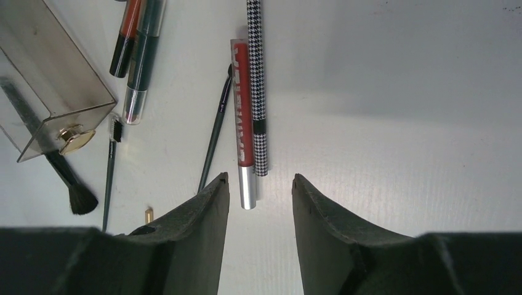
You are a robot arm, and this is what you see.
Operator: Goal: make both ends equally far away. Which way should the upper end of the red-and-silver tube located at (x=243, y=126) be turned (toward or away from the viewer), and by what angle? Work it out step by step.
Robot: Ends: upper (x=238, y=39); lower (x=249, y=209)
Axis, lower to upper (right, down, forward): (-0.04, -0.94, -0.33)
Result: Turn it 16 degrees away from the viewer
